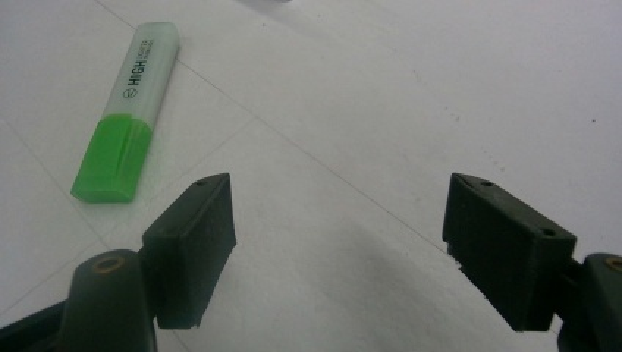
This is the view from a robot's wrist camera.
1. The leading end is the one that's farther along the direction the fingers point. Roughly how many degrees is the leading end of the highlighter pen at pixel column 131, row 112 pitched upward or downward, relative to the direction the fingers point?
Upward by 41 deg.
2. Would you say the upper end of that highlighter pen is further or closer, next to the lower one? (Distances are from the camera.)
Further.
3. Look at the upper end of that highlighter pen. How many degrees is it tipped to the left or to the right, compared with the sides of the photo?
To the right by 18 deg.
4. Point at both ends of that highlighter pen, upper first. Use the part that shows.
column 162, row 19 and column 100, row 204
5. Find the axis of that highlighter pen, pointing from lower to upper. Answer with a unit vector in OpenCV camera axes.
[-0.04, -0.86, 0.51]
